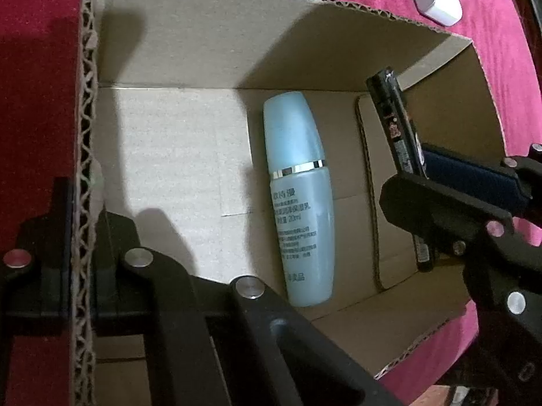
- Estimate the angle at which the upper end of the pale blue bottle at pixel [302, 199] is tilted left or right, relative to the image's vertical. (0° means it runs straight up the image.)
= 7° left
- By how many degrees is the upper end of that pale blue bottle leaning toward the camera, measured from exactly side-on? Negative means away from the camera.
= 7
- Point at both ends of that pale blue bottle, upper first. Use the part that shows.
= [283, 93] and [308, 306]
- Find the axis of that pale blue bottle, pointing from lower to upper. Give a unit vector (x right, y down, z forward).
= (-0.16, -0.98, -0.10)
